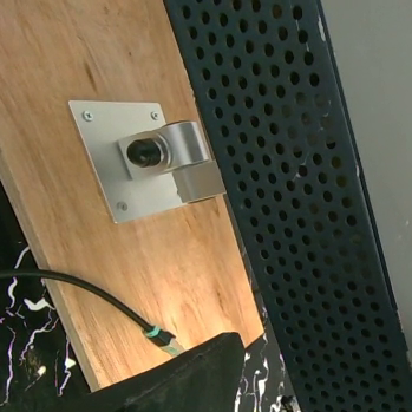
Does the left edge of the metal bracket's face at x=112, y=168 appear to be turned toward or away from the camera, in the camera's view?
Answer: toward
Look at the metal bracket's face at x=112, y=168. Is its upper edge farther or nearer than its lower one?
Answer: farther
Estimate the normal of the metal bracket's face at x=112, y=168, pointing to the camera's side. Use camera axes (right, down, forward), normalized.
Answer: (0.75, -0.21, -0.63)
